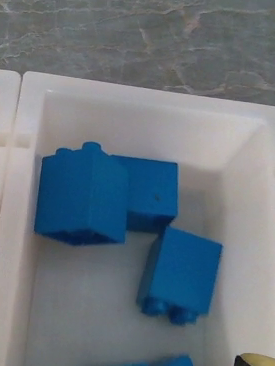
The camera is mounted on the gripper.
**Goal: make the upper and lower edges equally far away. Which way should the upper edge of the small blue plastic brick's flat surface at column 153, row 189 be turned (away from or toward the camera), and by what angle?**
turn it toward the camera by 25 degrees

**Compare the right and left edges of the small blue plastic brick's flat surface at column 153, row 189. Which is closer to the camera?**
left

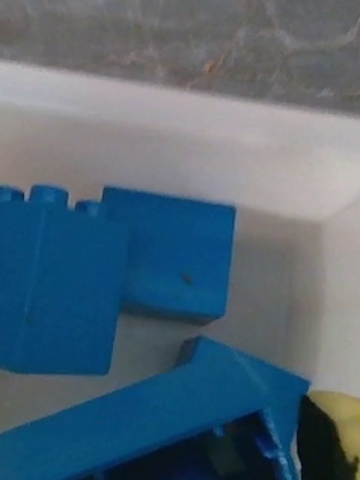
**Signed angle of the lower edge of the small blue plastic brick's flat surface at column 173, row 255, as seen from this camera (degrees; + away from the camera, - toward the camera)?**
-11

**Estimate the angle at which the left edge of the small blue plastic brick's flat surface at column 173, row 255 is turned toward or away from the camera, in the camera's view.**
toward by 6 degrees

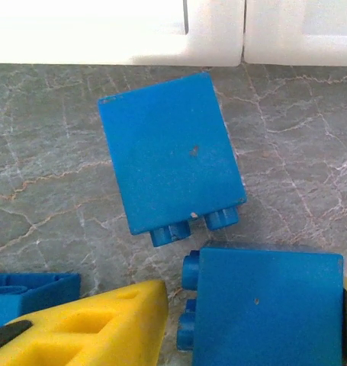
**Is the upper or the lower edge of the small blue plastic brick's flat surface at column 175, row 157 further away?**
upper

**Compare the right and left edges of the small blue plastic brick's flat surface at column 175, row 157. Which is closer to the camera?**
right

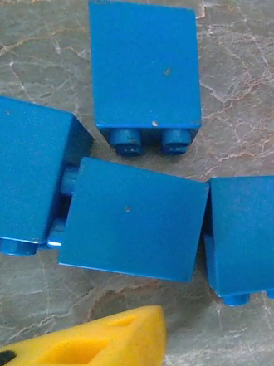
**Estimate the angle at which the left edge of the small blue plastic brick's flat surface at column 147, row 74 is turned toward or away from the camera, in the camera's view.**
away by 1 degree

